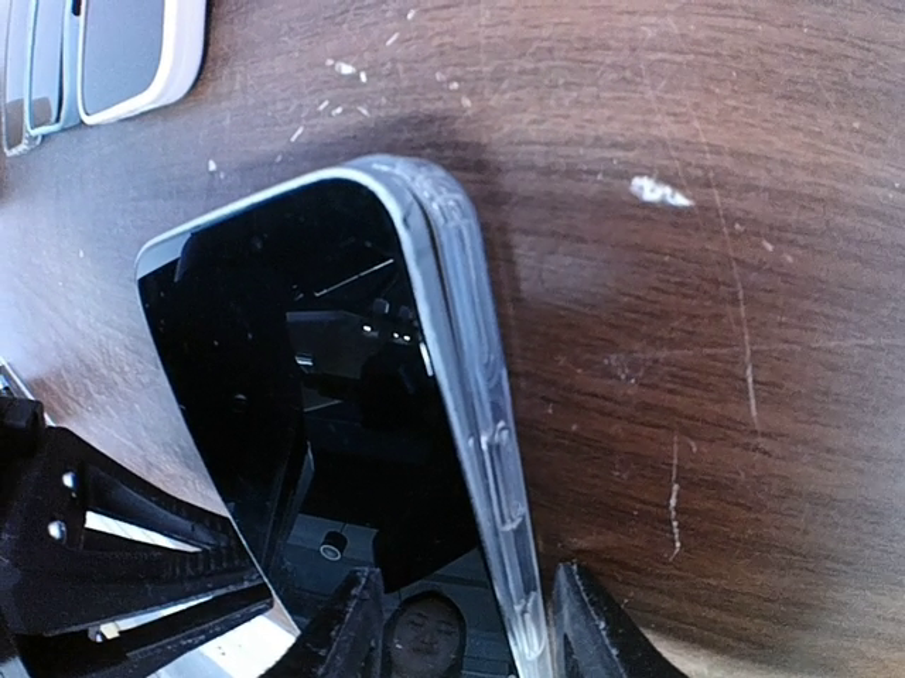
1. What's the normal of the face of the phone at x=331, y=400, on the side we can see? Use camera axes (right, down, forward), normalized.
x=-0.36, y=0.32, z=-0.88
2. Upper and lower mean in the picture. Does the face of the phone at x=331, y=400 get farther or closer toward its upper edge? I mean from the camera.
closer
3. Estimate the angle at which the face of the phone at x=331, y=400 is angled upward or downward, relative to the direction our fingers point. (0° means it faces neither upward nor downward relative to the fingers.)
upward by 5 degrees
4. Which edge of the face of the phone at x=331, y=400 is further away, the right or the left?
the left edge
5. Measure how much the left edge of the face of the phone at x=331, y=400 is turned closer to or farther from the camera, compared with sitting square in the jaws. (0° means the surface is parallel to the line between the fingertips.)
farther from the camera by 20 degrees
